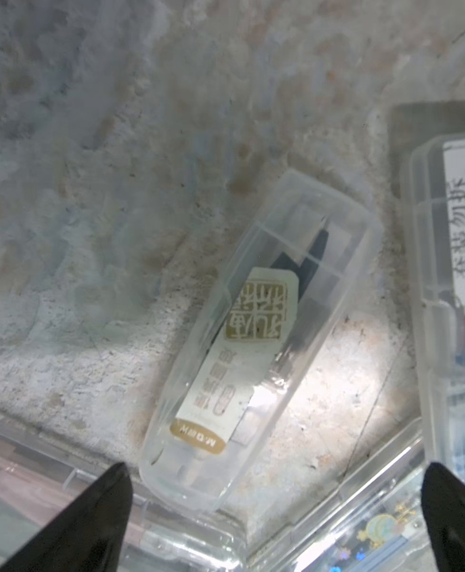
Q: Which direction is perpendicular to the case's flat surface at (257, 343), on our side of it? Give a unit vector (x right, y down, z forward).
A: x=-0.07, y=0.22, z=-0.97
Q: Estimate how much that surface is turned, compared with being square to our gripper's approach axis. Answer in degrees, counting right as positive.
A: 4
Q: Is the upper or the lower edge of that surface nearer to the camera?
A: upper
